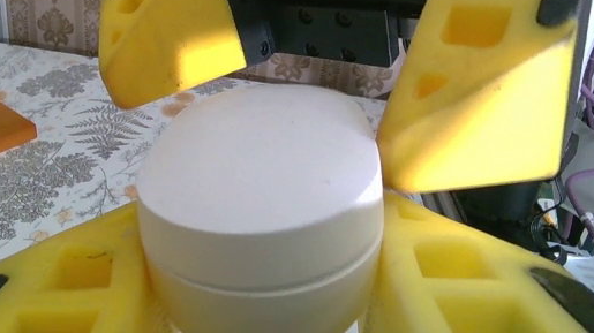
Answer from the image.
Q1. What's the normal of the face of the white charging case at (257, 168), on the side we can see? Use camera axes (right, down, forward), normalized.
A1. (-0.03, -0.79, -0.61)

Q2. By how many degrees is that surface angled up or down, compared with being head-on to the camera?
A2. 52 deg up

